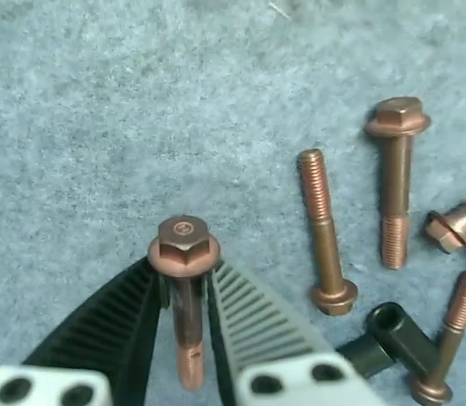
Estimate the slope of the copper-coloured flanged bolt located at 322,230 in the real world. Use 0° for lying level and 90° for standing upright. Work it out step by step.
Ends: upper 309,149; lower 337,315
Axis, lower to upper (right, down, forward): (-0.22, -0.91, -0.35)
Up: (0.06, 0.40, -0.91)
Result: 3 degrees
